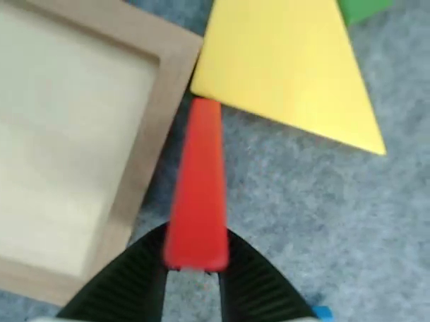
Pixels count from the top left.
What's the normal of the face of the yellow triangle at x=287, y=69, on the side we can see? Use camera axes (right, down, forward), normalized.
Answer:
(-0.03, 0.34, -0.94)
